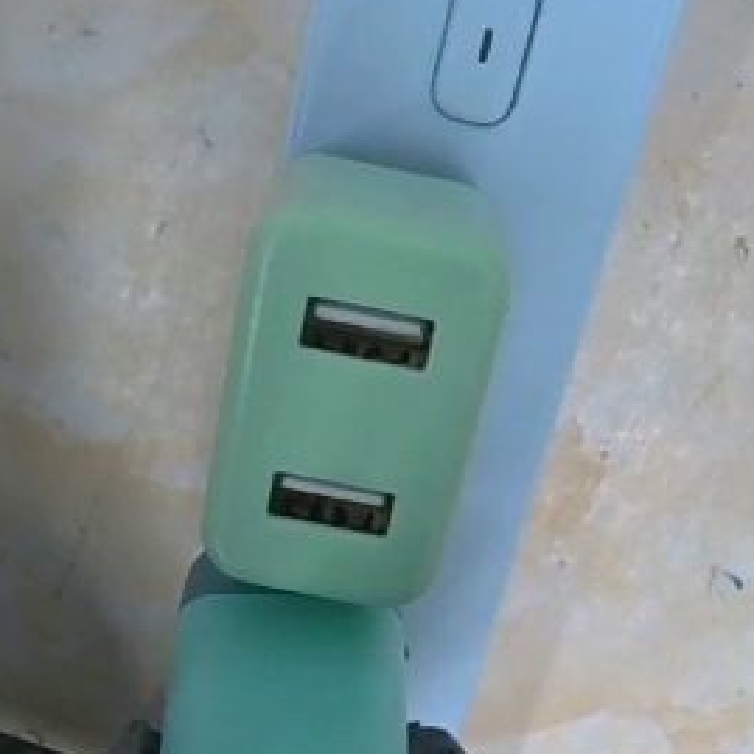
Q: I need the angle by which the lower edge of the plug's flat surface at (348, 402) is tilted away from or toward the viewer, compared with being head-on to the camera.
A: 14 deg away from the viewer
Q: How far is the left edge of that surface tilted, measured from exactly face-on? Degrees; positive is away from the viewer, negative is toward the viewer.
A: -2
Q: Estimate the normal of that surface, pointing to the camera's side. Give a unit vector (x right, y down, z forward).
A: [0.05, 0.22, -0.97]
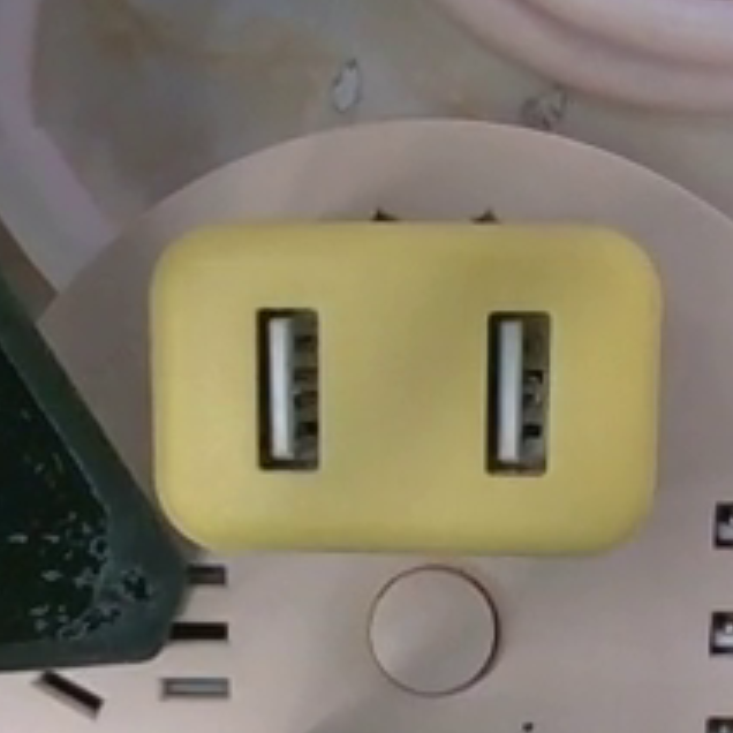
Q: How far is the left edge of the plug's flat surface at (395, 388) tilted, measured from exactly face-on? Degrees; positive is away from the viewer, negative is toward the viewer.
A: 4
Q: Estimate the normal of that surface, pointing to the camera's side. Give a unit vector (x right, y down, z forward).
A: [-0.09, 0.00, -1.00]
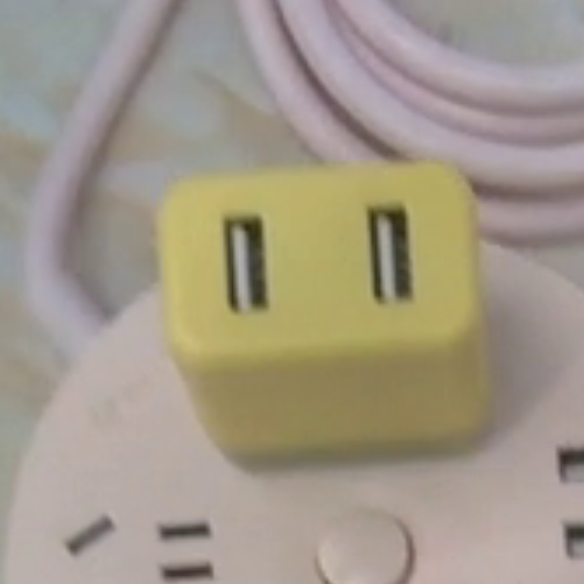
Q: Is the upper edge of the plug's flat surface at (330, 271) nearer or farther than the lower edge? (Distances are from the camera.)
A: Farther
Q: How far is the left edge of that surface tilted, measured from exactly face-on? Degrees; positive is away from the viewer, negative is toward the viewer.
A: 6
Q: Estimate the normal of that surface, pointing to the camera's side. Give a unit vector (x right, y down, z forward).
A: [-0.13, -0.41, -0.90]
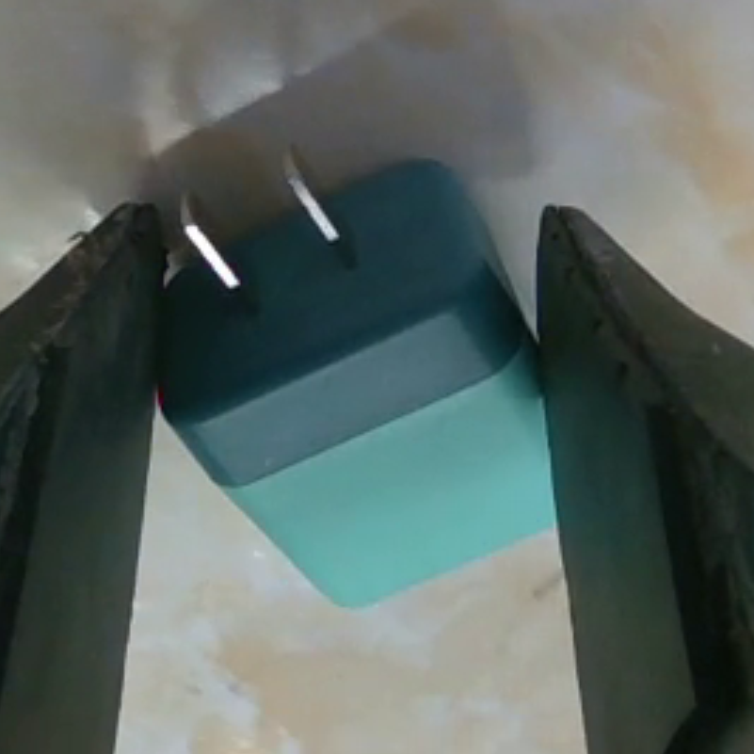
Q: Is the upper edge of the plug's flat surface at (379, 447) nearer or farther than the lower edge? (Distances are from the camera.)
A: Nearer
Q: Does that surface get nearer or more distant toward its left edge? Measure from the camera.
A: Nearer
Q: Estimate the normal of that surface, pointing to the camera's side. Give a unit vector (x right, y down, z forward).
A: [0.16, 0.71, -0.68]
